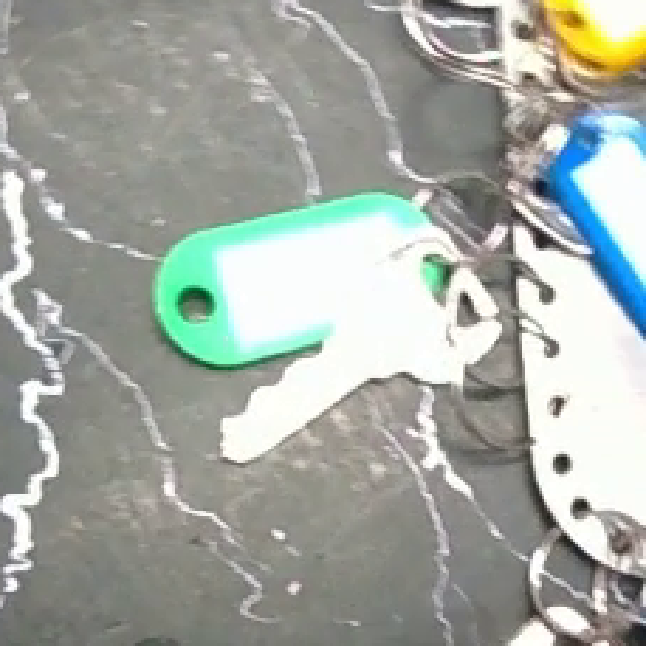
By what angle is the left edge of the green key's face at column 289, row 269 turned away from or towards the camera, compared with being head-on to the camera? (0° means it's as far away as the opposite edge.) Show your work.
Normal (right, down, forward): [0.14, -0.28, -0.95]
Result: towards the camera by 7 degrees

